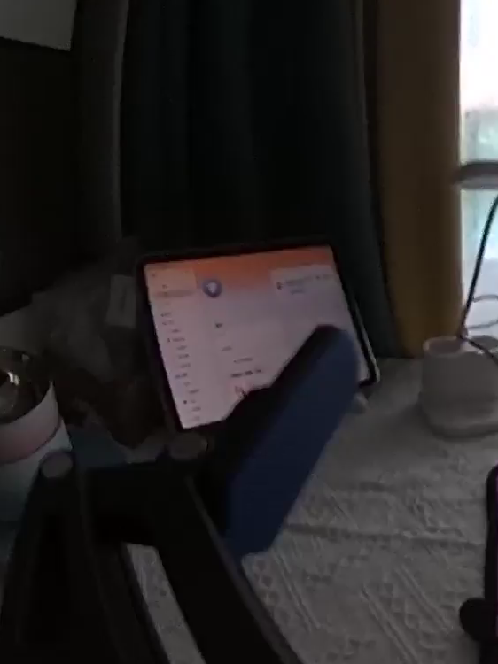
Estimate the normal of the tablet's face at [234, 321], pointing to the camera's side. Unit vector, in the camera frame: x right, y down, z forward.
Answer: (0.30, -0.18, -0.94)
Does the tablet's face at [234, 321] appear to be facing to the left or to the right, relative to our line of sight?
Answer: right
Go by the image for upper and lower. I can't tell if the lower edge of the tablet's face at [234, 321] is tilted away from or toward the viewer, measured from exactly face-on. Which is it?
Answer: toward
